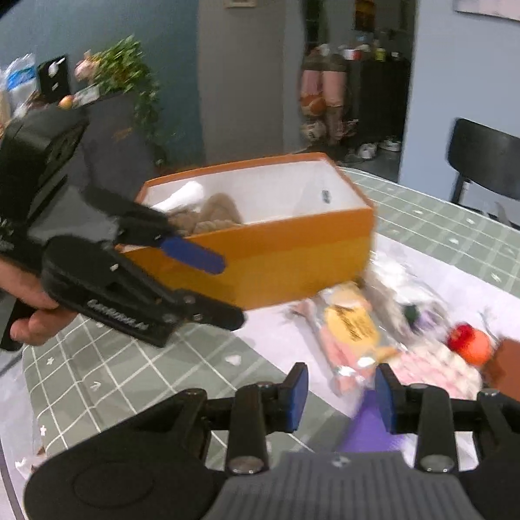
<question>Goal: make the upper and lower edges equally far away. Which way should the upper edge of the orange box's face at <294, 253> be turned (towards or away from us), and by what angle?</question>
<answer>Turn it 34 degrees away from us.</answer>
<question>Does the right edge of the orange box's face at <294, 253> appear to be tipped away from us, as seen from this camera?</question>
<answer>Yes.</answer>
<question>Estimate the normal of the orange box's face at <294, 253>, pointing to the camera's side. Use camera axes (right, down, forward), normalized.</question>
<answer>[0.15, 0.56, -0.81]</answer>
